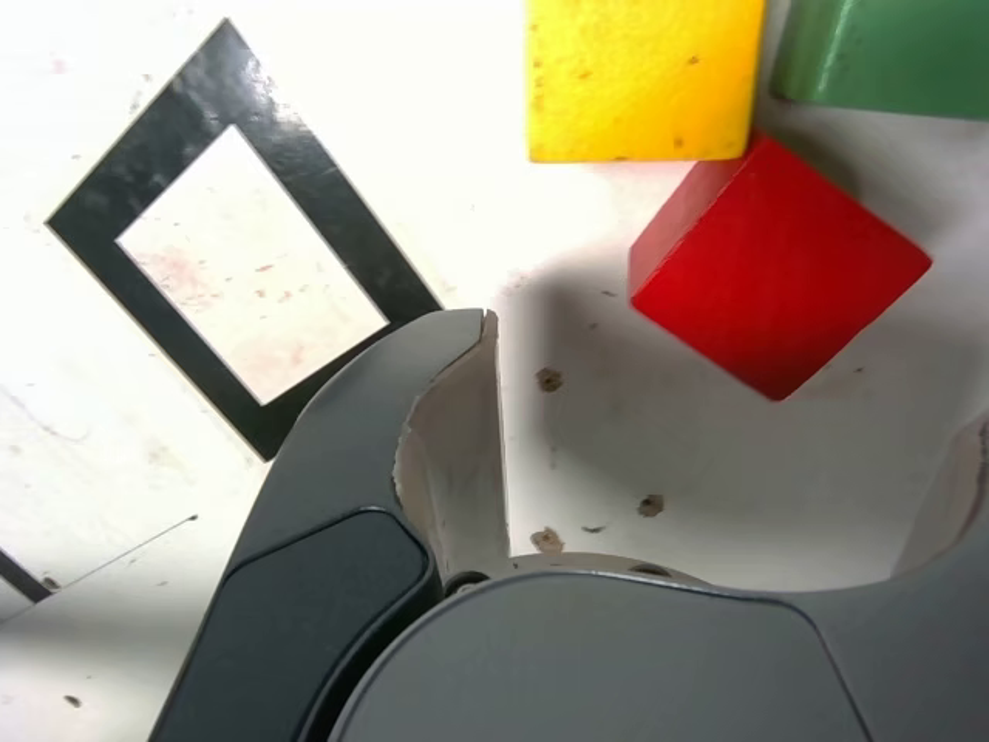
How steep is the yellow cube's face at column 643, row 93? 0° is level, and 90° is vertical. 2°.
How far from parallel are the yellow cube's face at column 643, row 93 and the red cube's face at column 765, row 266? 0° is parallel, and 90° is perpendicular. 2°.
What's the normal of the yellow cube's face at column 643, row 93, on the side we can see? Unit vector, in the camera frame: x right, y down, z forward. [-0.17, 0.46, -0.87]
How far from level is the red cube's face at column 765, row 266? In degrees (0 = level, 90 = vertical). 2°.
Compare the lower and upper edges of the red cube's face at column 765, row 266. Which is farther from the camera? Lower.
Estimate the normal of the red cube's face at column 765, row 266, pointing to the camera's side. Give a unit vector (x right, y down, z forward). [-0.18, 0.44, -0.88]
